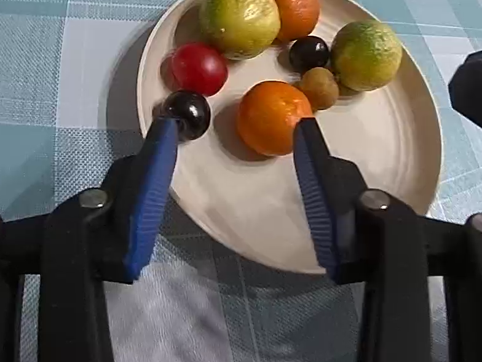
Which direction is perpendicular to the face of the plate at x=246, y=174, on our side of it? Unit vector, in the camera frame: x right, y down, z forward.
x=0.32, y=-0.27, z=-0.91
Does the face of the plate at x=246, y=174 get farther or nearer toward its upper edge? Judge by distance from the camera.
Farther
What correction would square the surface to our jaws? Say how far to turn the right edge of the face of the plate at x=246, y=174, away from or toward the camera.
Turn it toward the camera by 18°
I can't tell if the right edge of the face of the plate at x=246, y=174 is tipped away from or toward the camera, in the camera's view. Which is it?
Away
